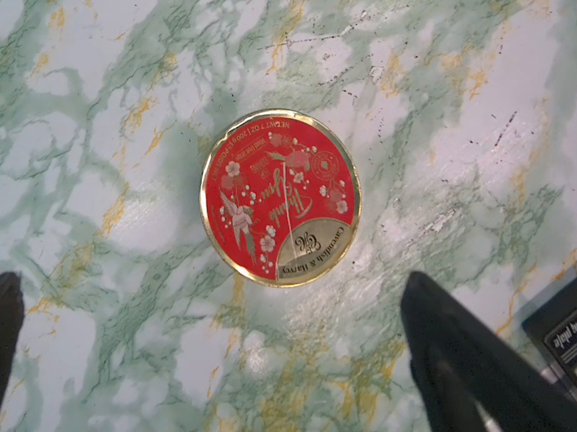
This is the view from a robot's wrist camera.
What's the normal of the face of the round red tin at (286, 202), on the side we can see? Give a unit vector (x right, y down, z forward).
[0.16, 0.19, -0.97]
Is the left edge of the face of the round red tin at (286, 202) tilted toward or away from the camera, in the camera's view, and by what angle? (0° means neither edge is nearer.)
toward by 9°
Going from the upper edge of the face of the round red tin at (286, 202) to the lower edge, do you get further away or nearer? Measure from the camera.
further away
